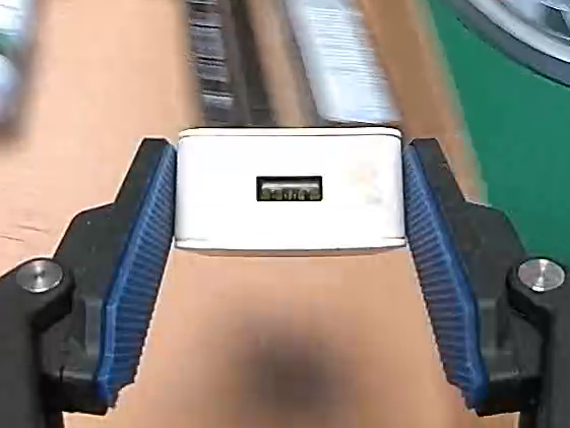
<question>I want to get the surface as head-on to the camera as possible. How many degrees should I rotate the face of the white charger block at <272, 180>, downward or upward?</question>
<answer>turn it 8 degrees downward</answer>
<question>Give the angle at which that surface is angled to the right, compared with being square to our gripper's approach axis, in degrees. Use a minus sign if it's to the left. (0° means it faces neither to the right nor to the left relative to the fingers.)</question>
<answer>-7</answer>
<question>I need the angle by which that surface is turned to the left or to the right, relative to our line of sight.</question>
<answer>6 degrees to the left</answer>
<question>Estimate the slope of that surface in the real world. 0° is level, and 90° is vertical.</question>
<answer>31 degrees</answer>
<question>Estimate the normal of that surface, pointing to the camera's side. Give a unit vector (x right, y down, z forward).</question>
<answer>(-0.08, -0.08, -0.99)</answer>
